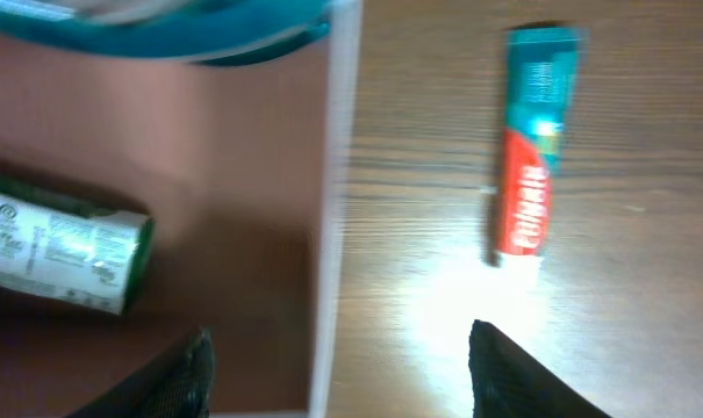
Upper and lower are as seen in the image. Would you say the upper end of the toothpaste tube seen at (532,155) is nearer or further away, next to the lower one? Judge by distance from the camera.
nearer
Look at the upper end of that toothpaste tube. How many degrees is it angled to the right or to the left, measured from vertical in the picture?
to the right by 7 deg
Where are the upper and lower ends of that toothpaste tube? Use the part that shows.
(548,26) and (517,271)
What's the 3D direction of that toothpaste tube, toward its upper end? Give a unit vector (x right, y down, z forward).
[0.00, -0.96, -0.28]
